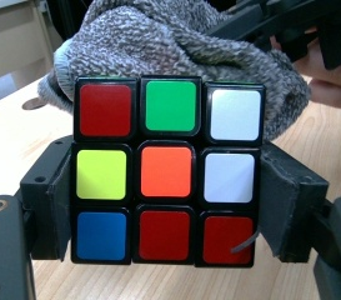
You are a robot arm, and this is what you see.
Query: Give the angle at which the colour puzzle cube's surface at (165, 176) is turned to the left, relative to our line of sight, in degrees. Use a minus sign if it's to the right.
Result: -4
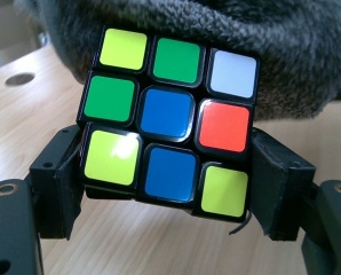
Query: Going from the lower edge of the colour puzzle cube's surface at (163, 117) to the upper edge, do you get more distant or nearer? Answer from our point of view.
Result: more distant
